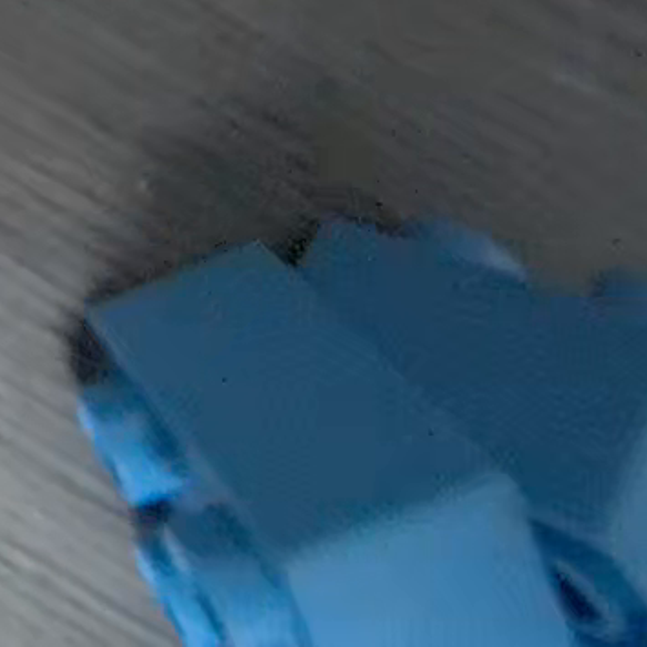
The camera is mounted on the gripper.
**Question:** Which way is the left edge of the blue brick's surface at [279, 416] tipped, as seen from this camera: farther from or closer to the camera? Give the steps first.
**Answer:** Normal (right, down, forward): [-0.19, -0.73, -0.65]
Result: farther

